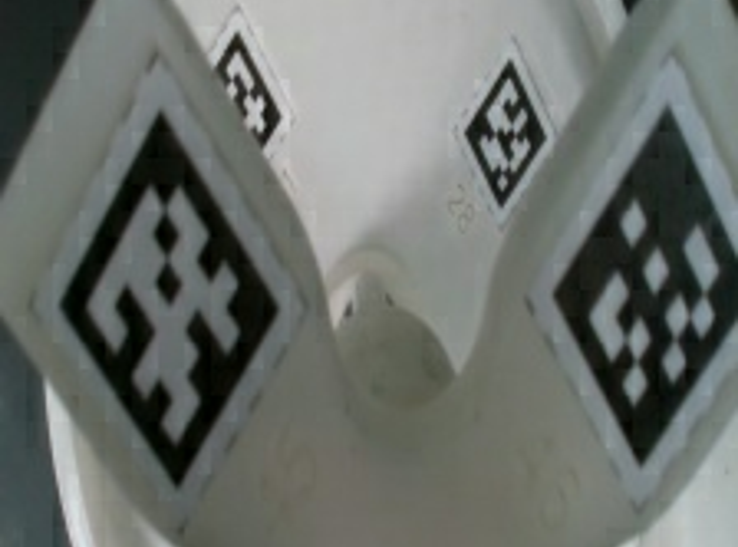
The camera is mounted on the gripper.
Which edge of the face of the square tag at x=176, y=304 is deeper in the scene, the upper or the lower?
Lower

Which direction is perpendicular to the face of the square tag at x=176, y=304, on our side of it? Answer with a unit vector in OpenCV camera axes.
x=0.07, y=0.24, z=-0.97

